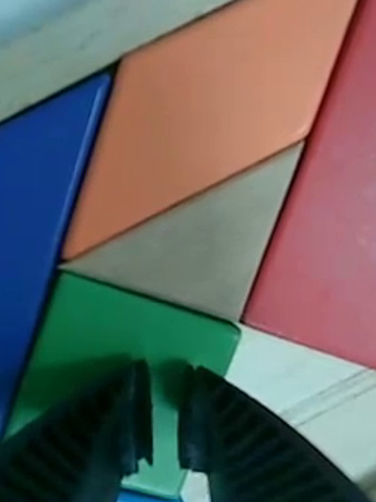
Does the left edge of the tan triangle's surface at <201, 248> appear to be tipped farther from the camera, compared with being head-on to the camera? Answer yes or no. No
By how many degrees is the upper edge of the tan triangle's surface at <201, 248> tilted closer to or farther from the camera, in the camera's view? Closer to the camera by 8°
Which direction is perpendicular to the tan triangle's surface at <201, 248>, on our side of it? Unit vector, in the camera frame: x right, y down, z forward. (0.23, 0.14, -0.96)
